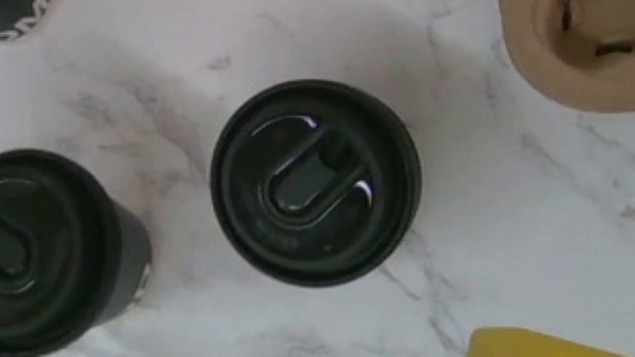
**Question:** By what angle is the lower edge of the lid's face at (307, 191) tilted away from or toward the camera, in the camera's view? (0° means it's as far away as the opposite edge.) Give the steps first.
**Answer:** Normal (right, down, forward): (-0.19, 0.08, -0.98)
Result: Away from the camera by 5 deg.

